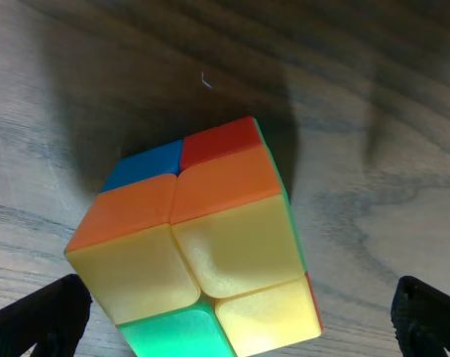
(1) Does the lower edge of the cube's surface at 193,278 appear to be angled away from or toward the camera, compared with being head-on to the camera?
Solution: away from the camera
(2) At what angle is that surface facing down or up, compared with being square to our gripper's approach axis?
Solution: 0°
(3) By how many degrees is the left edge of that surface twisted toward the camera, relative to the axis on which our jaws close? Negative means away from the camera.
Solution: 3
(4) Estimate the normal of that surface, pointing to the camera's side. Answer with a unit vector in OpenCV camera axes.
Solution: (0.02, 0.44, -0.90)
